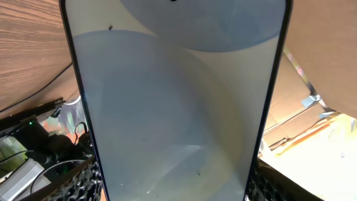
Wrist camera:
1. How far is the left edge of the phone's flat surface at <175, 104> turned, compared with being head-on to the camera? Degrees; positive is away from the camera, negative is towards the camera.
2
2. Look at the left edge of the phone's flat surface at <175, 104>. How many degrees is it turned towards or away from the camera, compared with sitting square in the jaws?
0 degrees
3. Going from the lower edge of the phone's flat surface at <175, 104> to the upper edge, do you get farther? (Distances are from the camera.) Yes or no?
no
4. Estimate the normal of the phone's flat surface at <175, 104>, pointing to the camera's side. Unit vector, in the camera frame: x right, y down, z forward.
(-0.01, 0.40, -0.92)
